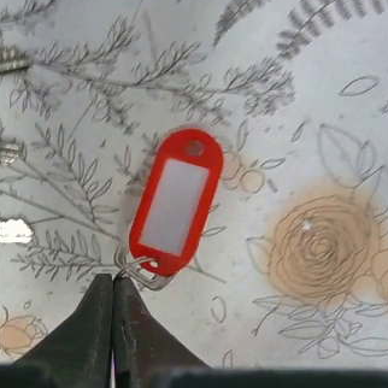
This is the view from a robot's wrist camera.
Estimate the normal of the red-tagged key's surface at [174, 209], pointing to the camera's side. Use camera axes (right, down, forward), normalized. [0.11, 0.17, -0.98]
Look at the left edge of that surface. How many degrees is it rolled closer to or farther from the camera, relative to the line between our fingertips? Farther from the camera by 2 degrees
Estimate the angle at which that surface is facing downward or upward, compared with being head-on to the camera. Downward by 11 degrees
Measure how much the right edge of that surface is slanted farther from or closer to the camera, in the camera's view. Farther from the camera by 4 degrees
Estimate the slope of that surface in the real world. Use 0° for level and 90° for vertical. 6 degrees
